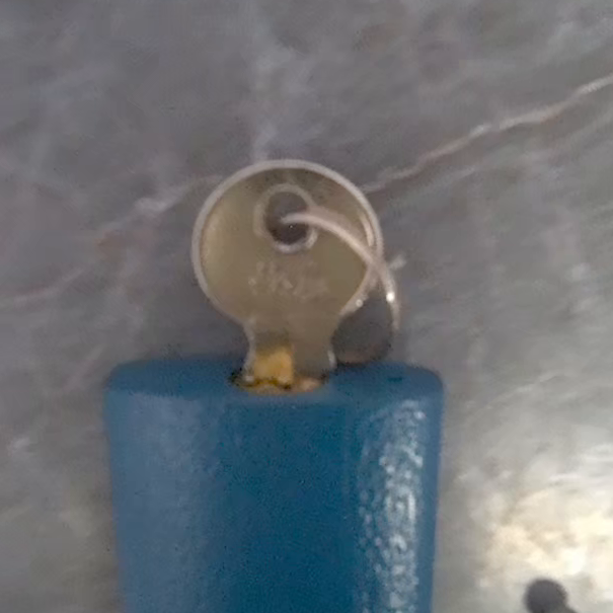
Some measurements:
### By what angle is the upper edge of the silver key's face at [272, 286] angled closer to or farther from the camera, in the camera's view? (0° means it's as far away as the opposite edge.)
5 degrees closer

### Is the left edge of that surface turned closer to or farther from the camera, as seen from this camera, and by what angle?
5 degrees farther

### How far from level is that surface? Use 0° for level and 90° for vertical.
6 degrees

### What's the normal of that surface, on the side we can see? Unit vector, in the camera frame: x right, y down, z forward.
[-0.04, 0.12, -0.99]

